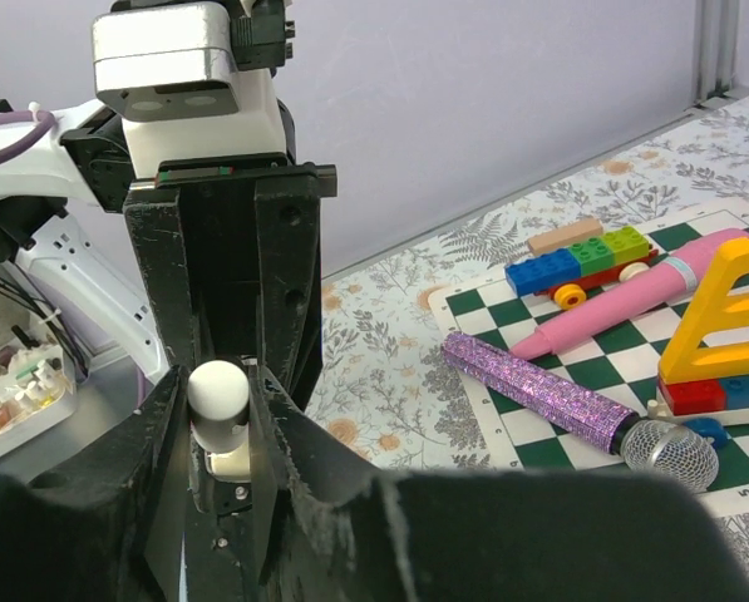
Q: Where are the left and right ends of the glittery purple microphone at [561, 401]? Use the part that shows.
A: [443, 342] and [714, 478]
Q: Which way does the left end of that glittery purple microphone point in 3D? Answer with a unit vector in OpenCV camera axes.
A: (-0.62, -0.31, 0.72)
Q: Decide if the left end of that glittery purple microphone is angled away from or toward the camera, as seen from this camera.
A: Away
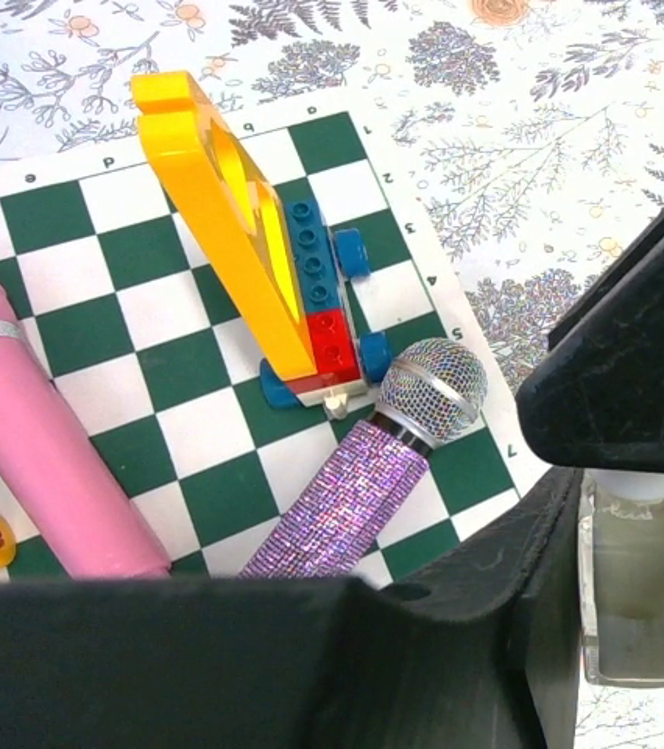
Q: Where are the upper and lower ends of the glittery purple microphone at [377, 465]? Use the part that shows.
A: [464, 346] and [279, 599]
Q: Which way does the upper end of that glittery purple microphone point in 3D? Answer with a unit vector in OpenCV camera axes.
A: (0.59, -0.81, 0.06)
